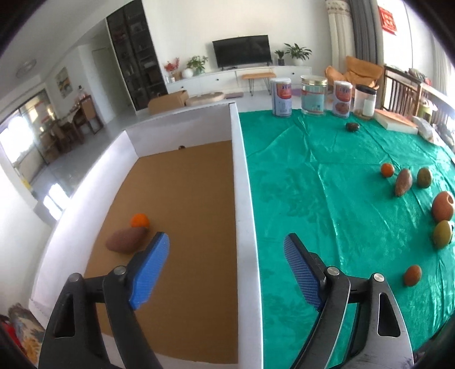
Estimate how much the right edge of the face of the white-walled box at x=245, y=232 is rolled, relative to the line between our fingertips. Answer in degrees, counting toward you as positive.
10
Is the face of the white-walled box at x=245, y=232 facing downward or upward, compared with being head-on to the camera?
upward
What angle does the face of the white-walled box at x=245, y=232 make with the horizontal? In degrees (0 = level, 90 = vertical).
1 degree
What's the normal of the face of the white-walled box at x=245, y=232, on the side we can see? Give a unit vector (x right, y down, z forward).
x=-0.16, y=-0.71, z=-0.68
